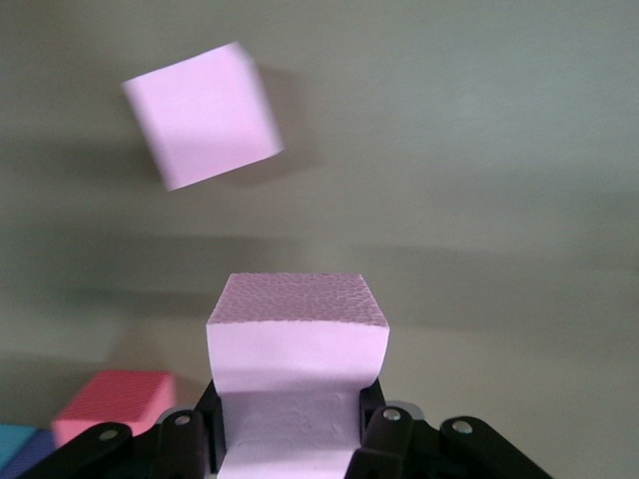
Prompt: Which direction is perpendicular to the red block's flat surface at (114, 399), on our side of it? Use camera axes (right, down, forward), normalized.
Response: (0.04, -0.96, -0.29)

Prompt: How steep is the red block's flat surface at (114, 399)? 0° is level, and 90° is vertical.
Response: 88°

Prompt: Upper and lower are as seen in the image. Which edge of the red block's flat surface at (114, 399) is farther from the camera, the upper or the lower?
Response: upper

